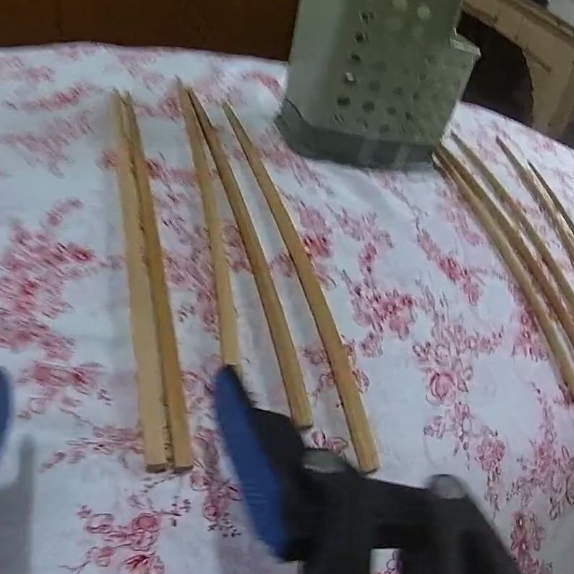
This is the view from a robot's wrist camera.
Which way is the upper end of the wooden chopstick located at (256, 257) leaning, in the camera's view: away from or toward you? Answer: Away from me
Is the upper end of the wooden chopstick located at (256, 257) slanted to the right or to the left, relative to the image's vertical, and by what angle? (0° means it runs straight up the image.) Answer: To the left by 19 degrees
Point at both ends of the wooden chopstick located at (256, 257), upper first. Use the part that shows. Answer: (192, 91) and (305, 427)
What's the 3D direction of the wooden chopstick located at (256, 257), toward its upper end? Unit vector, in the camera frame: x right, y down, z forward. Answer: (-0.28, -0.77, 0.57)
